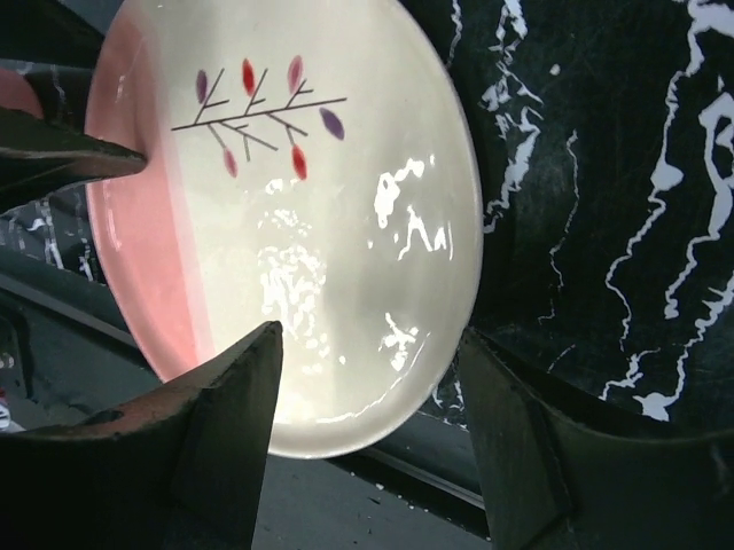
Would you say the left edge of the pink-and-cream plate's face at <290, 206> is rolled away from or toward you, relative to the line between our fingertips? away
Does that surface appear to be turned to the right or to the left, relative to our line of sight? left
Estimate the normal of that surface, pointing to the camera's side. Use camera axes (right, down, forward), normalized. (-0.50, 0.22, -0.84)
